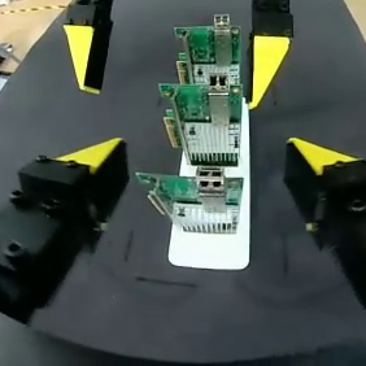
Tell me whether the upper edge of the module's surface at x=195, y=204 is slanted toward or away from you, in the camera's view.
toward

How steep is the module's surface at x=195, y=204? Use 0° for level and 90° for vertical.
87 degrees

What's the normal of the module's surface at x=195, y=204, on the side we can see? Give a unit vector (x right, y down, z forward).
[-0.07, 0.90, -0.43]

